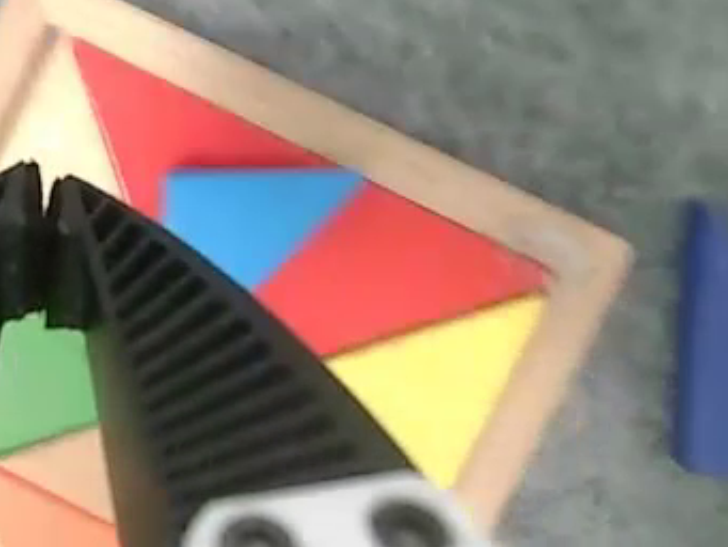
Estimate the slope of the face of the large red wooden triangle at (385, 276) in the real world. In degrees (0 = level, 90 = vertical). 1°
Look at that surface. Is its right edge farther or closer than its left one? farther
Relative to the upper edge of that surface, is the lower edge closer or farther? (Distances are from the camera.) farther
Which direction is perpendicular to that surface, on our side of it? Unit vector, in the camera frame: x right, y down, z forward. [0.16, 0.21, -0.97]
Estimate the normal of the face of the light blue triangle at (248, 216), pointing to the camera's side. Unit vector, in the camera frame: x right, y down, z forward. [0.17, 0.24, -0.96]
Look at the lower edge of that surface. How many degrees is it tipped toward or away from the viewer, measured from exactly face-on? away from the viewer by 11°
